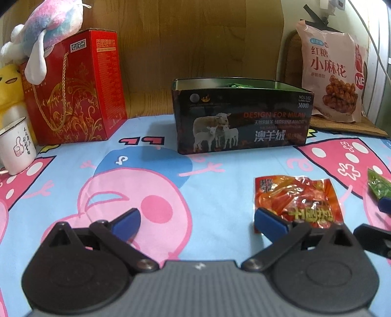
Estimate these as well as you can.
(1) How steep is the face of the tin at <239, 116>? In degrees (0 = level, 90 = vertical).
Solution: 87 degrees
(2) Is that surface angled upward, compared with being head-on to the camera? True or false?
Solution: false
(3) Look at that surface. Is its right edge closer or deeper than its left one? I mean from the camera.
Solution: deeper
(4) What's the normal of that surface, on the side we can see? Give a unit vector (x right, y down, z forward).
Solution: (0.12, 0.51, -0.85)
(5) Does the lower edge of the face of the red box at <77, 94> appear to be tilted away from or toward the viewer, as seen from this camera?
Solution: away
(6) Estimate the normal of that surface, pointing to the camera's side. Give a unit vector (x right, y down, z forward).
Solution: (0.00, 0.55, -0.84)
